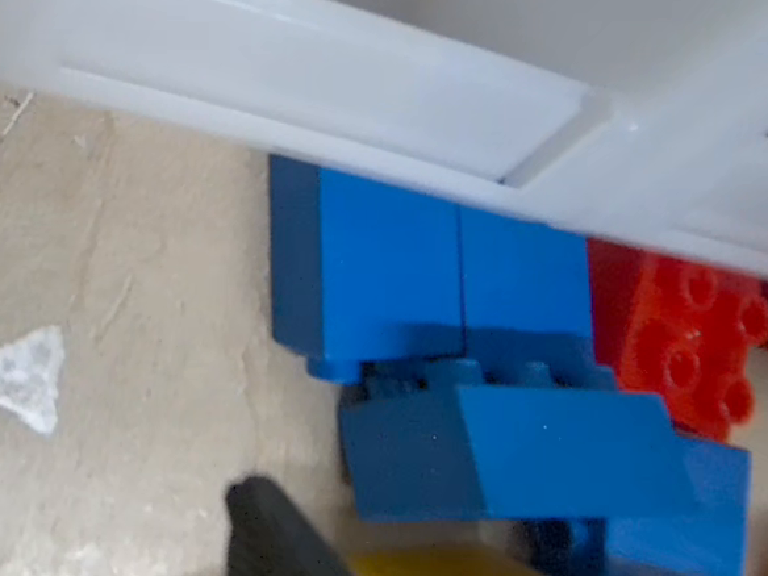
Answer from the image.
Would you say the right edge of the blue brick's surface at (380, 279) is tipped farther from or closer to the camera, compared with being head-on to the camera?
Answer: Farther from the camera.
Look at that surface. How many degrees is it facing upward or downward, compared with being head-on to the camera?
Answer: 8 degrees downward.
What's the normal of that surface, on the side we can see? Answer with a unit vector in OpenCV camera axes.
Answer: x=0.65, y=0.11, z=-0.75
